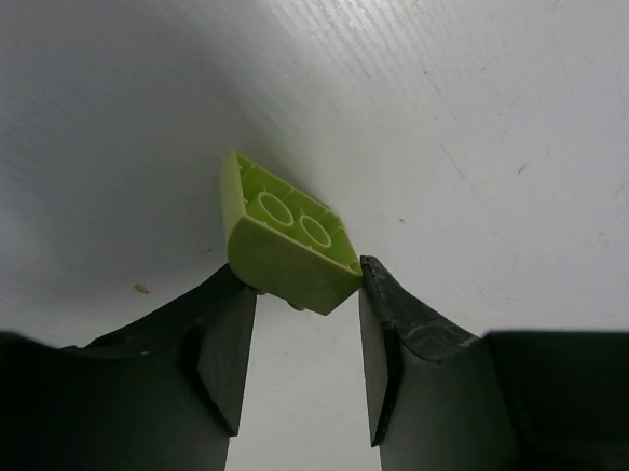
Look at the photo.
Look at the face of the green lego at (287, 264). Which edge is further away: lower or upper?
The lower edge

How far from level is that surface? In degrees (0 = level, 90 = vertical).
4 deg

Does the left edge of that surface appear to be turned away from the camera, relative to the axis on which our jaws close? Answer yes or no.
No

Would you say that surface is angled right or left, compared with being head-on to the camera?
Right

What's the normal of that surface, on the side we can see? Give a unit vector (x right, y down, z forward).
(0.18, 0.65, -0.74)

